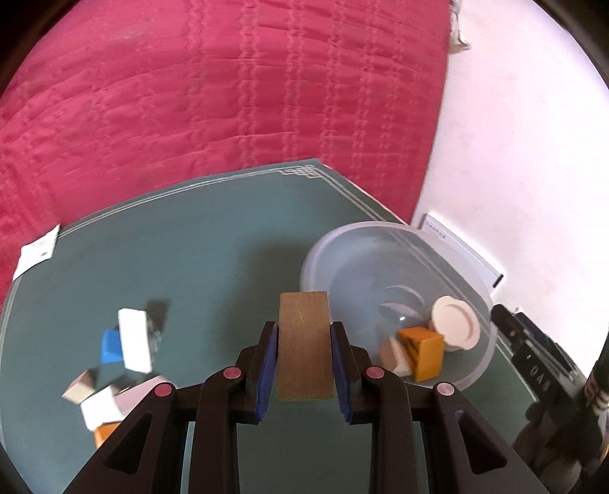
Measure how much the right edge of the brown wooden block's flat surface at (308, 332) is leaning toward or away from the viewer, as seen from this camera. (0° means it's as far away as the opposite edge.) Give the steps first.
Normal (right, down, forward): x=0.00, y=-0.69, z=-0.72
Result: Away from the viewer by 1°
